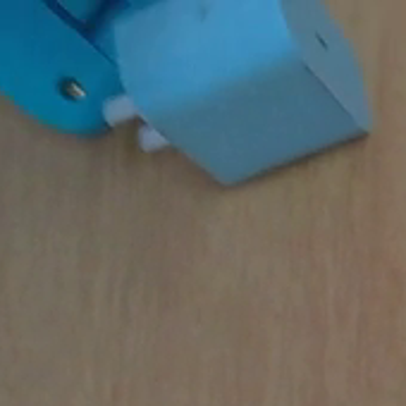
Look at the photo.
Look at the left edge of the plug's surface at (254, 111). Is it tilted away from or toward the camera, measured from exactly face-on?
toward
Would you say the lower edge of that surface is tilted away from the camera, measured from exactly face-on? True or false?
true
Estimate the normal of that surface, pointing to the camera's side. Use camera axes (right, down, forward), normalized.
x=0.09, y=0.83, z=-0.55
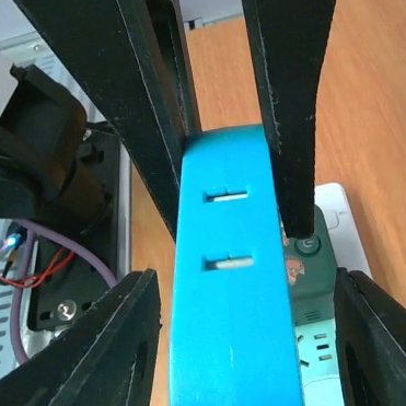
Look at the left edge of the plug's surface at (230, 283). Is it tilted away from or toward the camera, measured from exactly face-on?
away
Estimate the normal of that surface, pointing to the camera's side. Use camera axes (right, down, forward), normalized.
x=-0.19, y=-0.63, z=-0.75
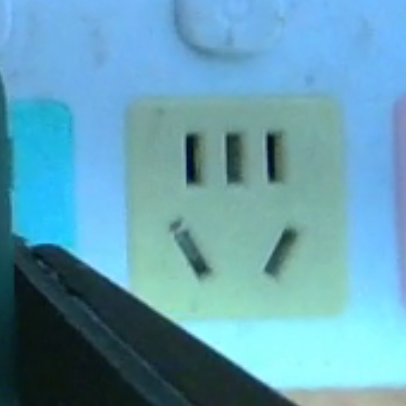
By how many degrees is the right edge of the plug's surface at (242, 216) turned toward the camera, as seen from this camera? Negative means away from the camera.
-32
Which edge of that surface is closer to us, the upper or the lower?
upper
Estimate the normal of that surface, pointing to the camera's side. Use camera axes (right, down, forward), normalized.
x=0.49, y=0.18, z=-0.85
